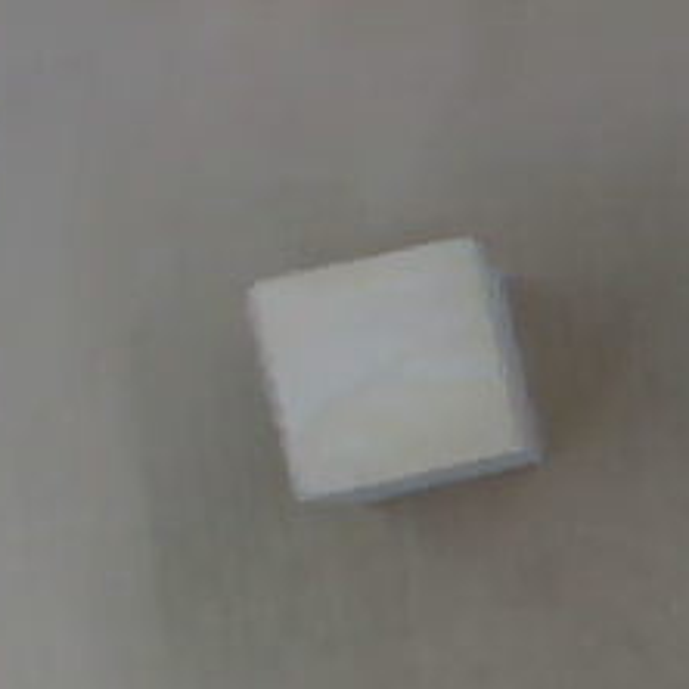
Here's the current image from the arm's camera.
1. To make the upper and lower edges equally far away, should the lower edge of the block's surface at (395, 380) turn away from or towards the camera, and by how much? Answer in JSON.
{"turn": "away", "degrees": 7}
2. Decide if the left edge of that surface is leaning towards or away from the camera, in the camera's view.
away
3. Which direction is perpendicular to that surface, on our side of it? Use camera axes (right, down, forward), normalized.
x=-0.24, y=-0.14, z=-0.96
